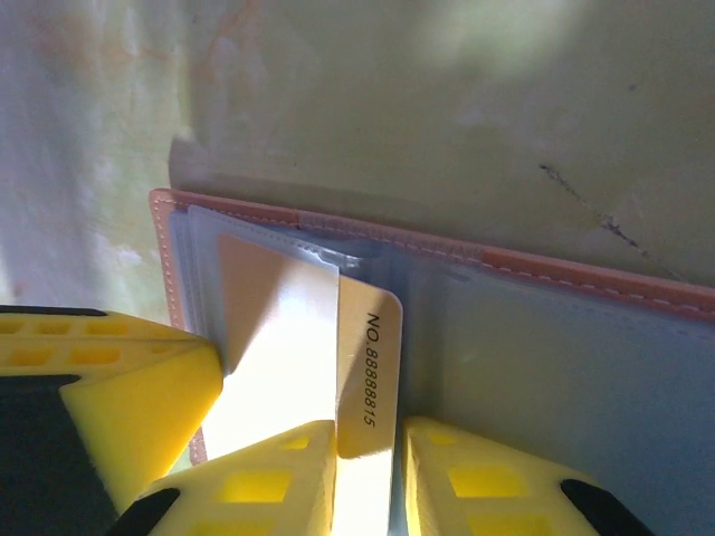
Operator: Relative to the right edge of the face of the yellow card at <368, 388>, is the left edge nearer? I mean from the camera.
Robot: No
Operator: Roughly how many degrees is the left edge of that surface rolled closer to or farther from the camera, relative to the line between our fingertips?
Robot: 34° farther from the camera
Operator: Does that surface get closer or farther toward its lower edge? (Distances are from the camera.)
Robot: Farther
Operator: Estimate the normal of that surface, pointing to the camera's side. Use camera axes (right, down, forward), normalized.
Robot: (-0.56, 0.26, -0.78)
